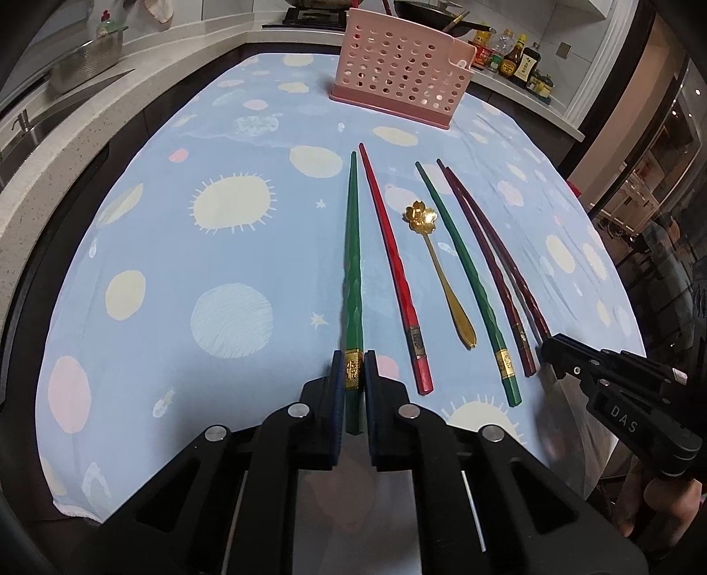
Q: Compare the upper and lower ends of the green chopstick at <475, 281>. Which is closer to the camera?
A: the lower end
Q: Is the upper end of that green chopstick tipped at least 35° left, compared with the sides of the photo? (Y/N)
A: N
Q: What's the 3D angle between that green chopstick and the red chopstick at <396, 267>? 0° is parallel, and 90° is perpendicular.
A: 2°
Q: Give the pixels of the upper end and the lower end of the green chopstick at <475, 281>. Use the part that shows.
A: <416, 162> and <516, 406>
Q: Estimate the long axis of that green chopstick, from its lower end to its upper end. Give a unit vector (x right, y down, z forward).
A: x=-0.16, y=-0.86, z=0.48
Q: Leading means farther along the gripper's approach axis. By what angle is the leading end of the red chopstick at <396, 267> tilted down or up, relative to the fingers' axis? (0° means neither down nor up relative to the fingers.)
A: 45° up
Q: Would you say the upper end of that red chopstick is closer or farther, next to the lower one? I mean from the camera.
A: farther
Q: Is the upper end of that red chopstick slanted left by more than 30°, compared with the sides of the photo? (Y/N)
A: N
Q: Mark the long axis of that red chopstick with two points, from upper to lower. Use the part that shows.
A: <360, 143> and <426, 394>
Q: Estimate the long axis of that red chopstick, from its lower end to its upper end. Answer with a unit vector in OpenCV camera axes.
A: x=-0.14, y=-0.86, z=0.49
